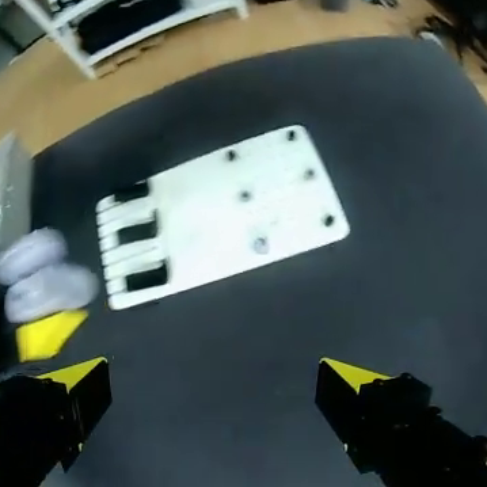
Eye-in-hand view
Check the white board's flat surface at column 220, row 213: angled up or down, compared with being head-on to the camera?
Up.
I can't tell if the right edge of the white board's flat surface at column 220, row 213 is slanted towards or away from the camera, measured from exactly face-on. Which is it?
Towards.
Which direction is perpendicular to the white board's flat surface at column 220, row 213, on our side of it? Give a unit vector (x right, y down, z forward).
x=-0.16, y=-0.25, z=-0.96
